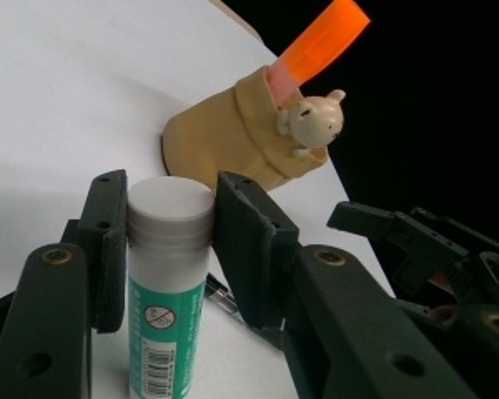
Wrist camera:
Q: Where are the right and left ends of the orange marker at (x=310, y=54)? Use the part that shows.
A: (x=361, y=8) and (x=267, y=93)
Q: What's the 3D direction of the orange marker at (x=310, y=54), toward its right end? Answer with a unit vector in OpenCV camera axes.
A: [0.72, -0.51, -0.47]
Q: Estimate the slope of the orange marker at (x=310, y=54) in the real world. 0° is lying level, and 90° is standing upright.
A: 81°
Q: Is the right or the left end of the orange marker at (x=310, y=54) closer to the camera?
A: right
